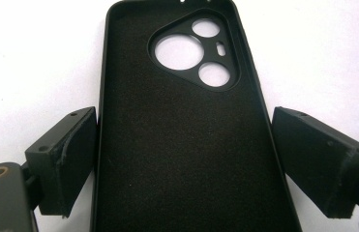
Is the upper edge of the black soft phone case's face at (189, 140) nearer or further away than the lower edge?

Further away.

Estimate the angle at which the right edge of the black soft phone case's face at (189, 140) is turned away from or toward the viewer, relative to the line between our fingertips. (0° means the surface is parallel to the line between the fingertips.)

Toward the viewer by 1 deg.

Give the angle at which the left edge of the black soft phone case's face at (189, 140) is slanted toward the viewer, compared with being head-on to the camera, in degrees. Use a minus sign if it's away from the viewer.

6

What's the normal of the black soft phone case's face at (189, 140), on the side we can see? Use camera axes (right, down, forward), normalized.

[0.06, -0.44, -0.90]

